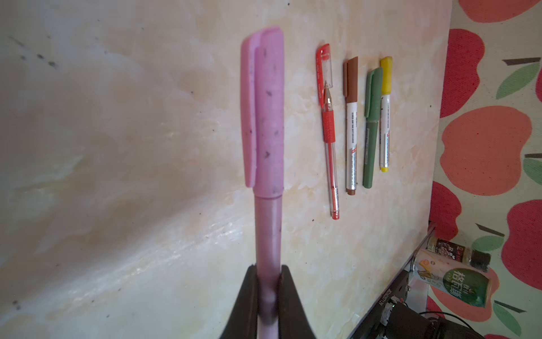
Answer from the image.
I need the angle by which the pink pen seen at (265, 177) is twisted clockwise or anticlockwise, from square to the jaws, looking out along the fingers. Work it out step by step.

Ends: upper (258, 27); lower (272, 338)
Axis, lower to upper (right, down, forward): [-0.04, -0.97, -0.25]
Fingers: [-0.03, -0.46, 0.88]
Result: Anticlockwise by 3°.

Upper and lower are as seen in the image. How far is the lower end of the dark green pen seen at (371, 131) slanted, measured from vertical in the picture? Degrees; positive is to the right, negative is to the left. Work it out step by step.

Ends: lower (367, 188); upper (375, 68)
Result: -4

